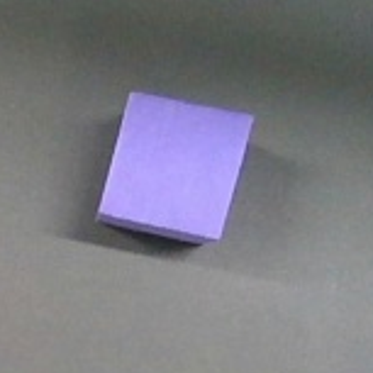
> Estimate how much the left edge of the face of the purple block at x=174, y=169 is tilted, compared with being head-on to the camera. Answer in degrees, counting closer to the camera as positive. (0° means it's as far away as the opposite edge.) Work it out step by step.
Normal (right, down, forward): (0.09, -0.03, -1.00)
Result: 4
